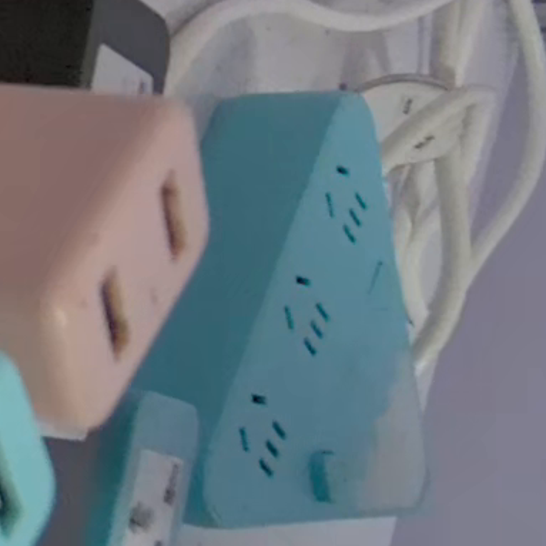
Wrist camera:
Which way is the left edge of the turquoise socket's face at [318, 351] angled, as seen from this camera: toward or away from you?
toward
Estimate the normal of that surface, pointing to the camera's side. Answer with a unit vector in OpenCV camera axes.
[0.93, 0.02, -0.38]
